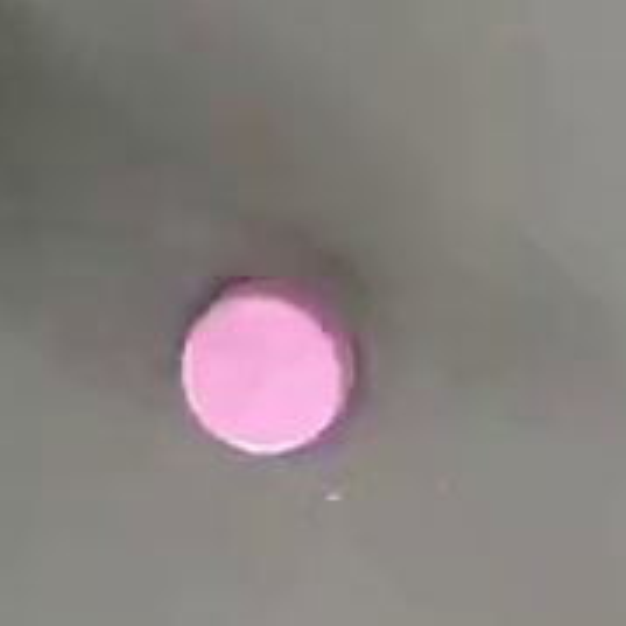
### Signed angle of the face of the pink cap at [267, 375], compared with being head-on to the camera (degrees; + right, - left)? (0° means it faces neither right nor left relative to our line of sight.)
-12

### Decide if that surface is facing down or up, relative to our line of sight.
Down

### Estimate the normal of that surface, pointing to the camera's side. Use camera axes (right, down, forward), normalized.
x=-0.17, y=0.18, z=-0.97

